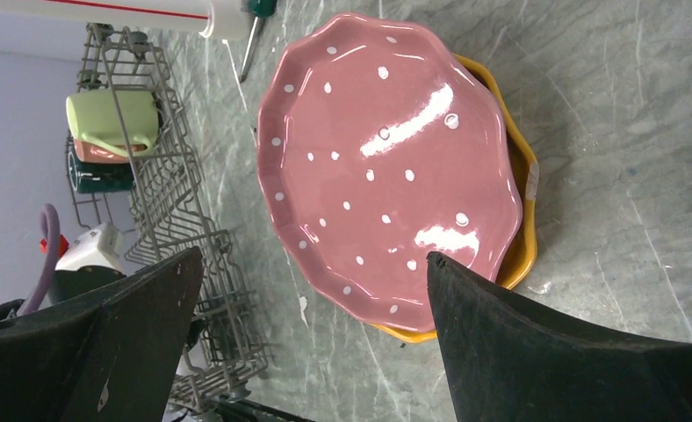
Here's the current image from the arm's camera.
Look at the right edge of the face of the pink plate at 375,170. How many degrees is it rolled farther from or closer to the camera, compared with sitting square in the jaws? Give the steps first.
Normal (right, down, forward): [-0.65, 0.29, -0.70]
Line between the fingertips: [1.00, 0.00, 0.04]
Result: 43° closer to the camera
